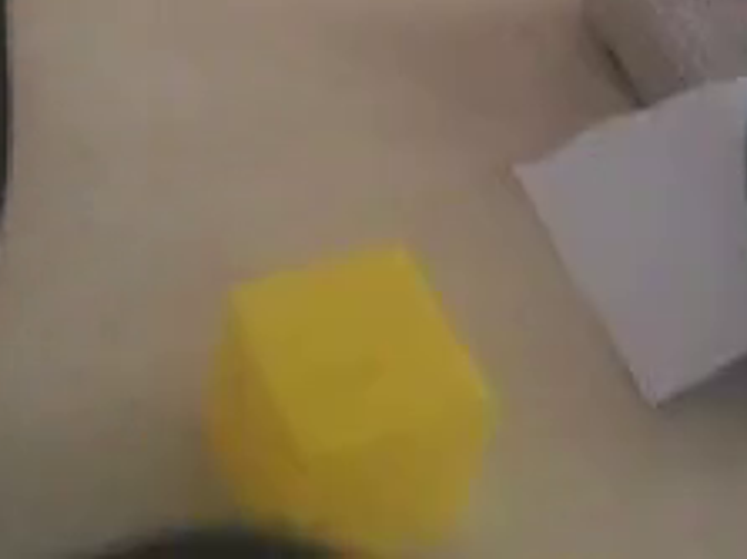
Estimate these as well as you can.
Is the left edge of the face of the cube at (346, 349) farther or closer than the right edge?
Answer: Closer.
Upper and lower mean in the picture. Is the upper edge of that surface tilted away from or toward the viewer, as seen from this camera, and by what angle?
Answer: Away from the viewer by 39 degrees.
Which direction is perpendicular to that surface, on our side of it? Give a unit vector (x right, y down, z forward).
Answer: (0.17, -0.65, -0.74)
